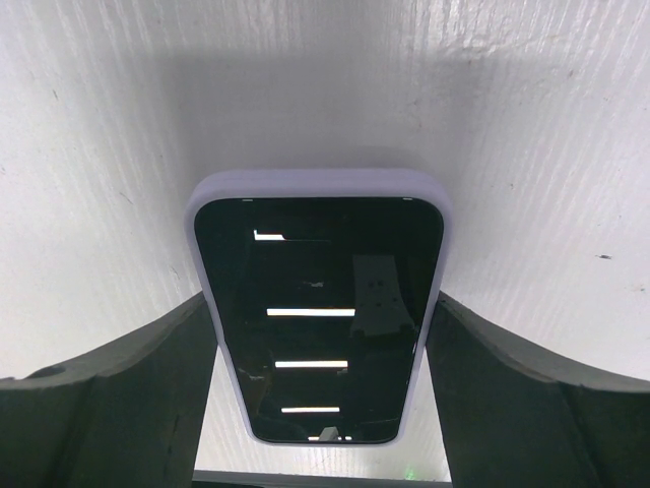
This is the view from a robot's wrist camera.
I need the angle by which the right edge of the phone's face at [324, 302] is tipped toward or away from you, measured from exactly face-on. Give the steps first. Normal (right, down, forward): (-0.02, 0.59, -0.81)
Result: Toward me by 1 deg.
